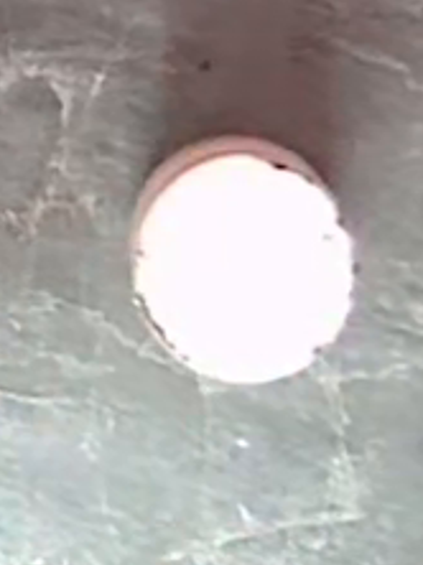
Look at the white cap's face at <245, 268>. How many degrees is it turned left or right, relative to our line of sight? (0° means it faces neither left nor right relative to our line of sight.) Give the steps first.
Normal (right, down, forward): [0.00, 0.08, -1.00]
Result: right by 1°
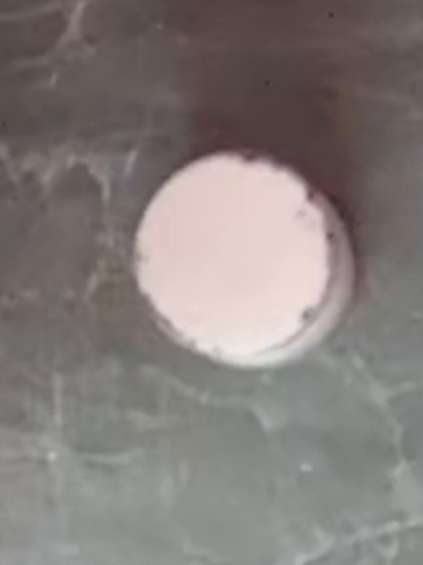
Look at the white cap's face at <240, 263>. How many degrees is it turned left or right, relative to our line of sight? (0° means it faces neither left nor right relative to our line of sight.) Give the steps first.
Normal (right, down, forward): [-0.12, -0.03, -0.99]
Result: left by 6°
